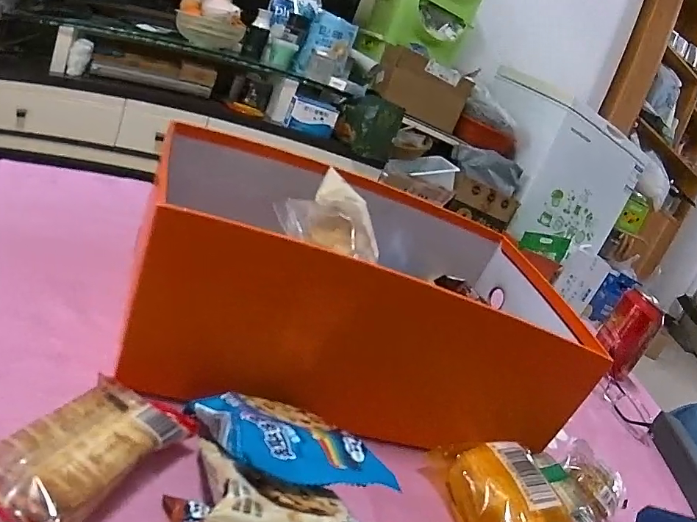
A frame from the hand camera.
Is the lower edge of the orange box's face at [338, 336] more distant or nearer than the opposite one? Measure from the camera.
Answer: more distant
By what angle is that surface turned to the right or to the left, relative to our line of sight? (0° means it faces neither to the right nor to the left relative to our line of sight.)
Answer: 14 deg to the right
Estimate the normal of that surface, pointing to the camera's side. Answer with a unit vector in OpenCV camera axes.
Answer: x=0.22, y=0.46, z=-0.86
